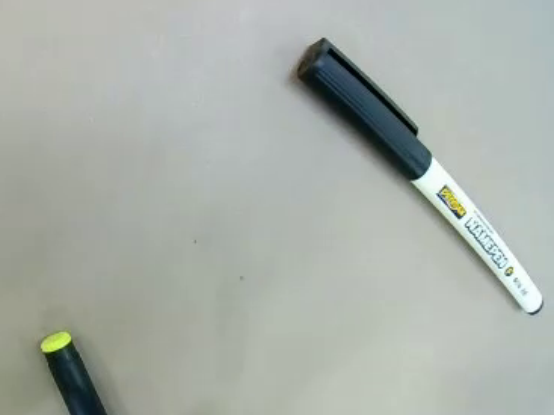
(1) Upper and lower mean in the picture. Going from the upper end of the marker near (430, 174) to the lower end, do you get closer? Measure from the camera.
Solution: no
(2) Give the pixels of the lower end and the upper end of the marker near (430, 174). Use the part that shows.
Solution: (536, 312) and (306, 51)
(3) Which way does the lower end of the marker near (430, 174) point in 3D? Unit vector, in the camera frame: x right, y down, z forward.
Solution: x=0.72, y=0.57, z=0.40
